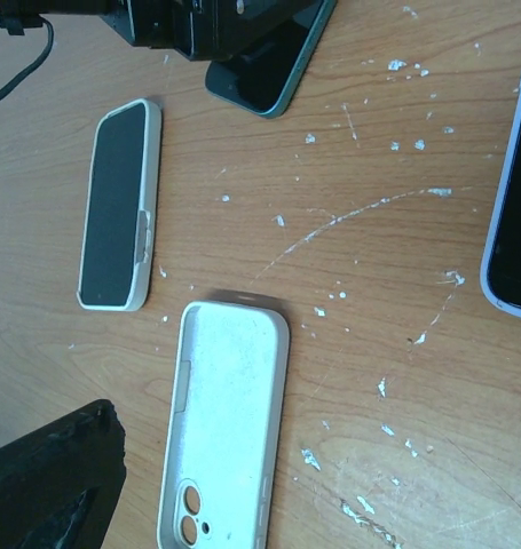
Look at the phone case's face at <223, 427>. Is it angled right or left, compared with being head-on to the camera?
left

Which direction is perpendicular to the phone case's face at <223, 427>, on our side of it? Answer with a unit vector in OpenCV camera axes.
(-0.70, -0.08, -0.71)

